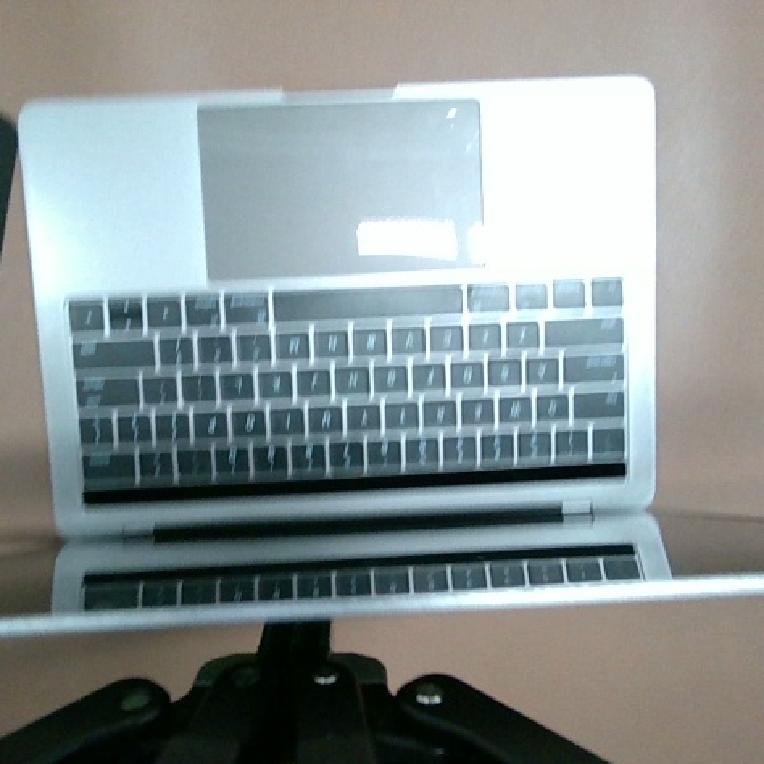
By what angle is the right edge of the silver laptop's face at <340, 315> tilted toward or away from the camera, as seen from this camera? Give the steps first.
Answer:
Normal (right, down, forward): [0.09, 0.06, -0.99]
Result: 1 degree away
